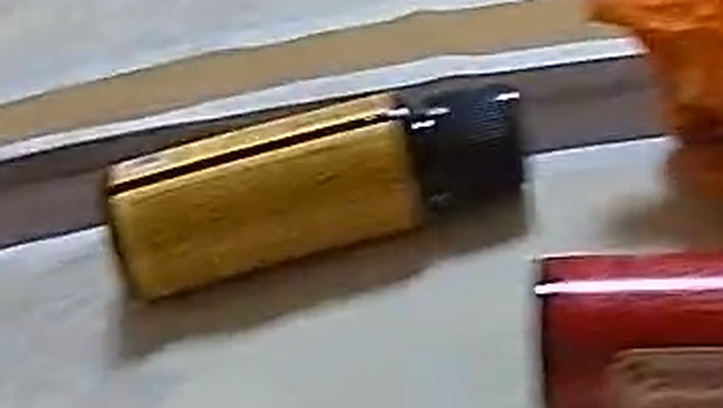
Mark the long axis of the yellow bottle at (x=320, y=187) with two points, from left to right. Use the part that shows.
(x=113, y=250) and (x=529, y=130)
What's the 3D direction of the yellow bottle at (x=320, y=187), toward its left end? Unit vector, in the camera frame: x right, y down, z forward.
(-0.96, 0.27, -0.05)
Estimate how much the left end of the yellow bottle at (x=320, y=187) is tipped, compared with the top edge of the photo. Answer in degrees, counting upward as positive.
-16
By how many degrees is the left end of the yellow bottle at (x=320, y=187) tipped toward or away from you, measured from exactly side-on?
1 degree toward me
